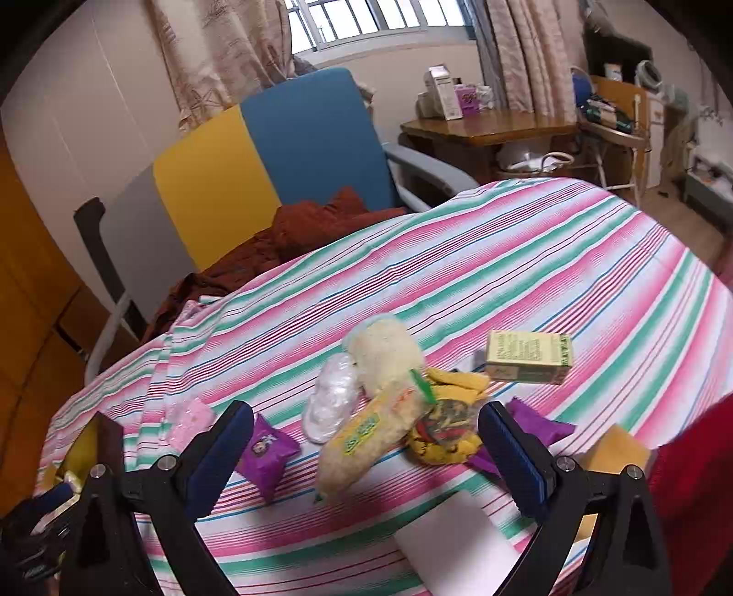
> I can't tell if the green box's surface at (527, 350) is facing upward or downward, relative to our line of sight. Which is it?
up
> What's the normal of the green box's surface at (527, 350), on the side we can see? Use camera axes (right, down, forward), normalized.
[-0.33, -0.67, -0.66]
